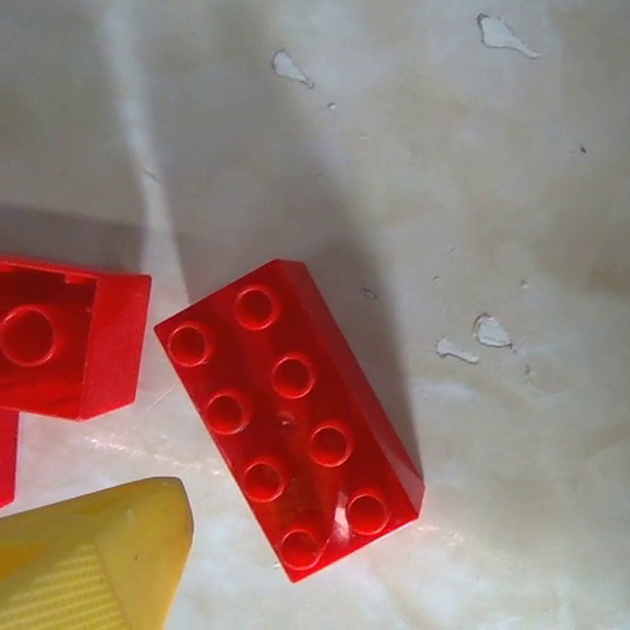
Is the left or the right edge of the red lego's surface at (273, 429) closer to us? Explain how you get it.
Normal (right, down, forward): [-0.22, 0.03, -0.98]
Result: right

